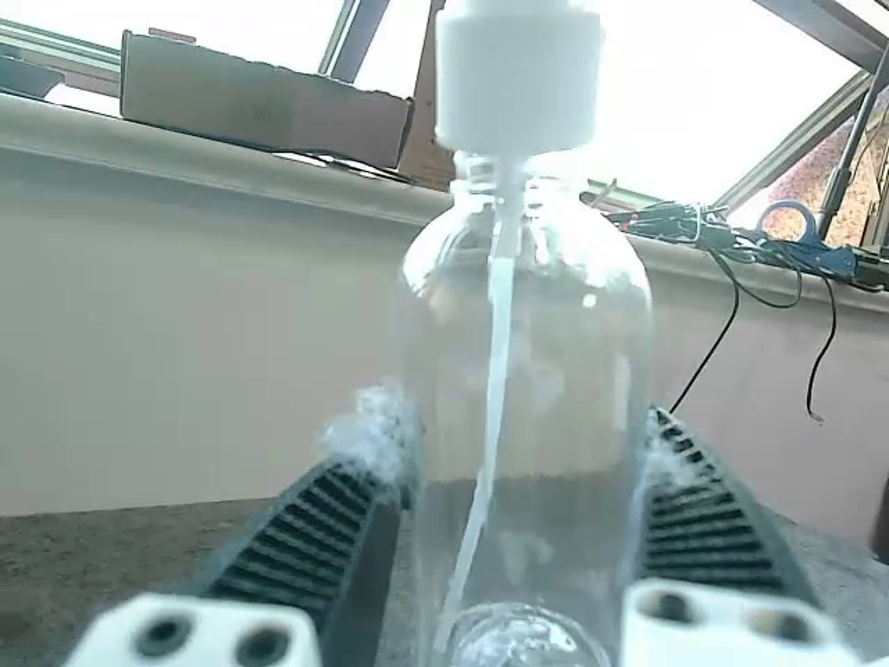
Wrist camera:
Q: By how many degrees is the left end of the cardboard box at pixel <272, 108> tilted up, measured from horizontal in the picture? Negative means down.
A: 12
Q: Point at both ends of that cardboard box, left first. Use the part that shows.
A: <120, 76> and <406, 137>
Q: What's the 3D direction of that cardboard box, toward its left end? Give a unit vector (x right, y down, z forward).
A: (-0.92, -0.08, -0.39)
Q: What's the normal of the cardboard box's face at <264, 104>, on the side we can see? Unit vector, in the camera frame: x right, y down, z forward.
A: (0.35, 0.31, -0.88)
